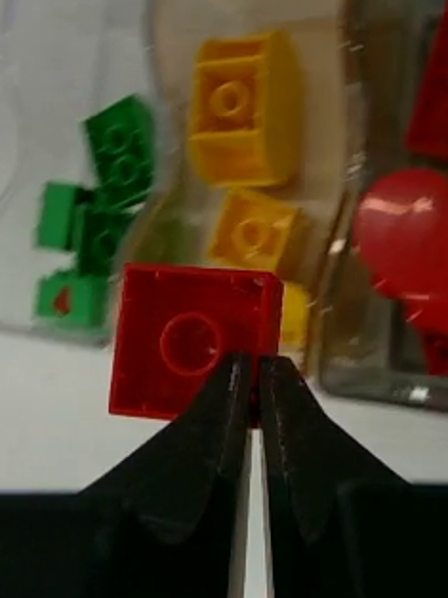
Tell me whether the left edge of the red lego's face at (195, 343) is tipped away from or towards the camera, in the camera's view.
Away

